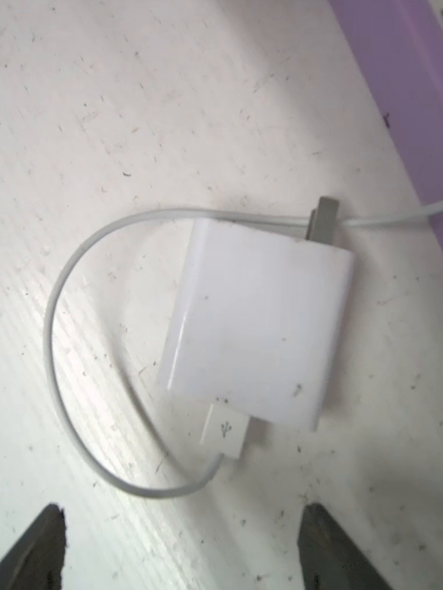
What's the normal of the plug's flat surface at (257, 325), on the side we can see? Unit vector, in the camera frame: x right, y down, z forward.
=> (-0.01, -0.05, -1.00)
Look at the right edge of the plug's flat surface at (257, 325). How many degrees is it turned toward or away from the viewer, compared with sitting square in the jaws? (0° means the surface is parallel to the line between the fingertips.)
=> Toward by 6 degrees.
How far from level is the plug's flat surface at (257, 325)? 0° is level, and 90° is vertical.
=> 2 degrees.
